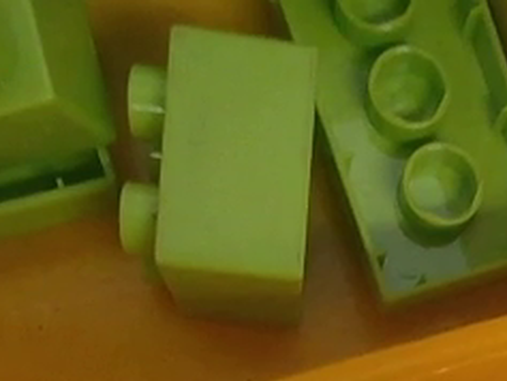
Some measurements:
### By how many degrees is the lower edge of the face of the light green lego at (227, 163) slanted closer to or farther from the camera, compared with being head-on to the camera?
closer by 20 deg

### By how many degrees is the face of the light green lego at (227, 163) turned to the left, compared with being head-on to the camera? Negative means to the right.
5

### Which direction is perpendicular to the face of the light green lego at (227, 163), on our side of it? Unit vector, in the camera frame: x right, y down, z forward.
x=-0.05, y=-0.32, z=-0.95

